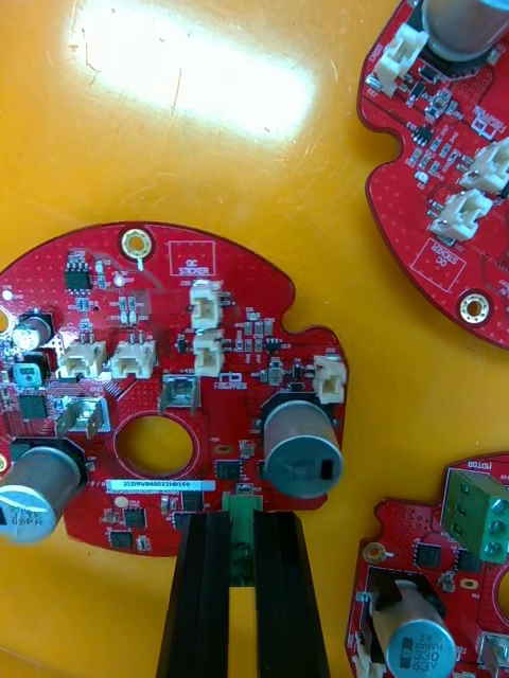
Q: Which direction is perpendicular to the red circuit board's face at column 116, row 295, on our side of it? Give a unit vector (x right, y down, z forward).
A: [0.04, 0.33, -0.94]
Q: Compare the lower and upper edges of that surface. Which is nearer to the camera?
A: upper
